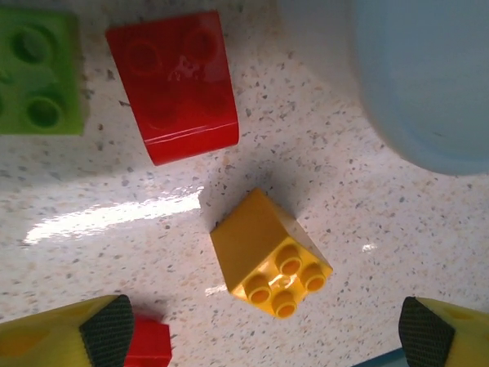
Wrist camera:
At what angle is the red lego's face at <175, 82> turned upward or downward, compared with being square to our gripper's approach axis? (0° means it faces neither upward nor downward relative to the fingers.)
Downward by 3°.

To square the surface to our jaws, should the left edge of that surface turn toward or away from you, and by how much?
Turn it away from me by 20°.

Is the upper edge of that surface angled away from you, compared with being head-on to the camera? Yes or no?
No.

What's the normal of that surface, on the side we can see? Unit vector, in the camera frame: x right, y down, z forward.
x=0.27, y=0.44, z=-0.85

